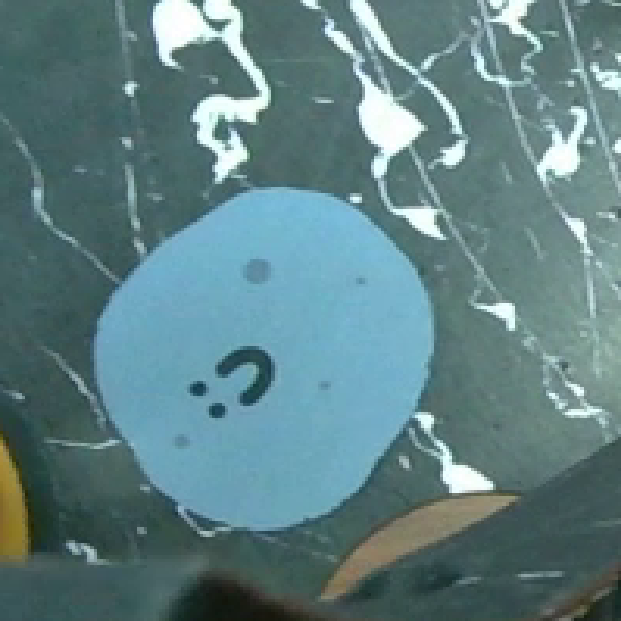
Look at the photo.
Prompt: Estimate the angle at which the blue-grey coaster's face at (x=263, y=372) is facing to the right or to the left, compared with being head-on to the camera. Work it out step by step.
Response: Normal (right, down, forward): [-0.27, -0.07, -0.96]
Result: 17° left.

